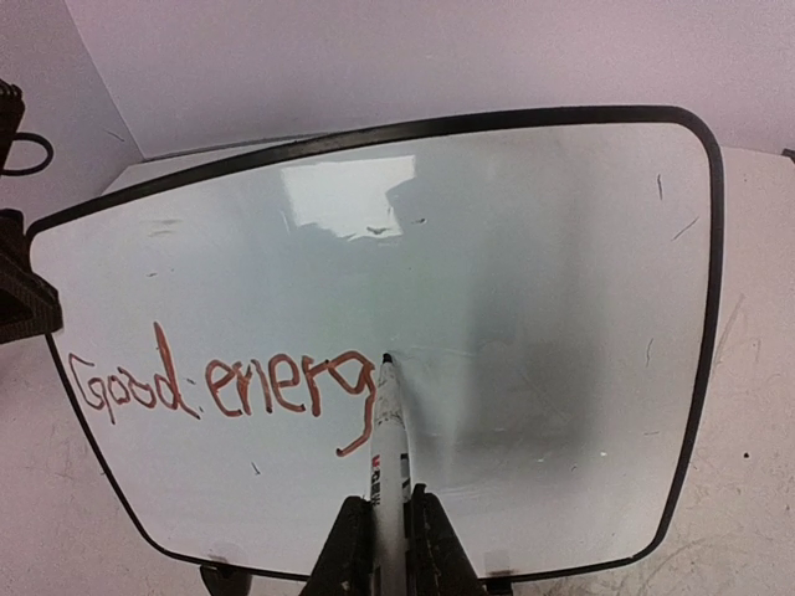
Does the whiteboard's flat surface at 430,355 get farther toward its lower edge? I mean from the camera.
Yes.
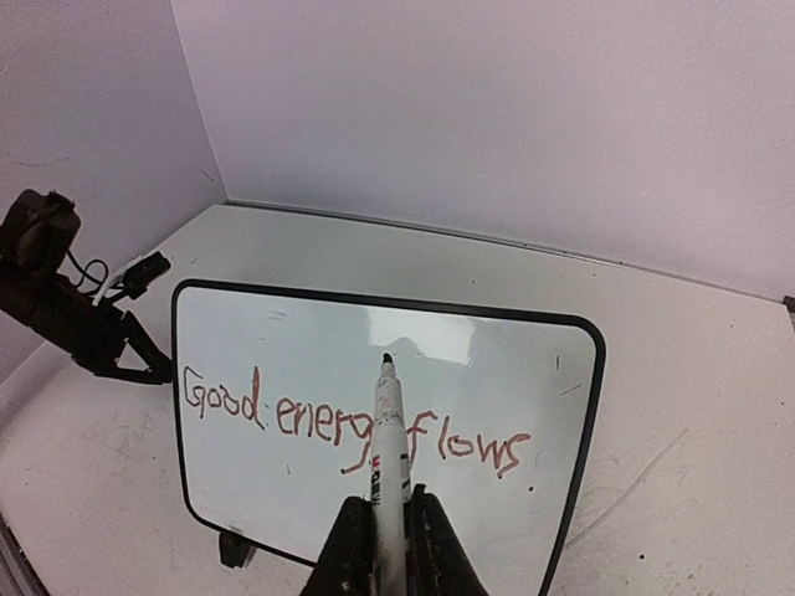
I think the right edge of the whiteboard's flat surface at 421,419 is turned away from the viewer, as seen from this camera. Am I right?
No.
